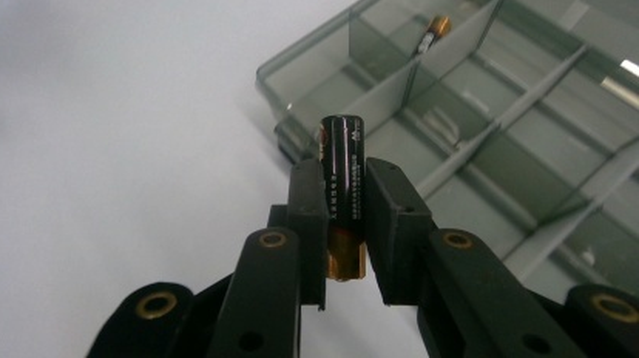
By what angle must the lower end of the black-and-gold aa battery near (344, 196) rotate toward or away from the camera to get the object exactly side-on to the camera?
Turn it away from the camera by 2°.
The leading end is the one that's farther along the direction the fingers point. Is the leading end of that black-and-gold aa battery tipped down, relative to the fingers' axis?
No.
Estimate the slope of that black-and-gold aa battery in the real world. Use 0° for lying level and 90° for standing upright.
17°.
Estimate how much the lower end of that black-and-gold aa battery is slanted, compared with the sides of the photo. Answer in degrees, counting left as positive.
-2
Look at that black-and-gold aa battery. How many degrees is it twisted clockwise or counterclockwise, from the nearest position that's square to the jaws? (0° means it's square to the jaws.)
Counterclockwise by 2°.
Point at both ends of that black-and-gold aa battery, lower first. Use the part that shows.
(347, 280) and (341, 115)
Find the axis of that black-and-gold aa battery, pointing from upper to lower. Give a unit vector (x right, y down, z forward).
[0.03, 1.00, -0.08]
